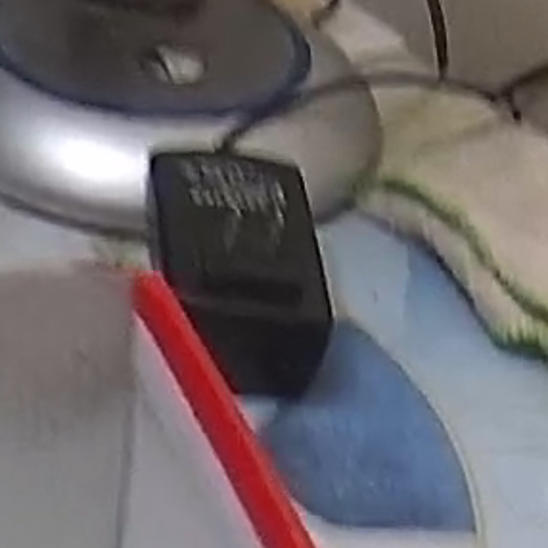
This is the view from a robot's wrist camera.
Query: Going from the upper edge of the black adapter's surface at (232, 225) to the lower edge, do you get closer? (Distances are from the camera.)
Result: Yep
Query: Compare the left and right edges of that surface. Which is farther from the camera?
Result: Right
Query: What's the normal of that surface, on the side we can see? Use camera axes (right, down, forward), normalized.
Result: (0.16, -0.75, -0.64)
